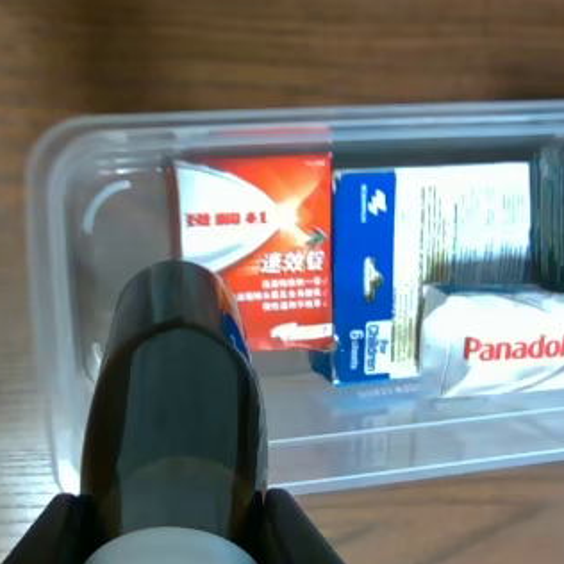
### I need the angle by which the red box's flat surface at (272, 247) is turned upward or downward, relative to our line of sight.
downward by 2 degrees

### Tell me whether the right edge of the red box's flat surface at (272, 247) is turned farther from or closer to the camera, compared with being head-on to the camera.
farther from the camera

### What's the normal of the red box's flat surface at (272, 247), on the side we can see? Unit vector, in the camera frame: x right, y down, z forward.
(0.31, 0.09, -0.95)

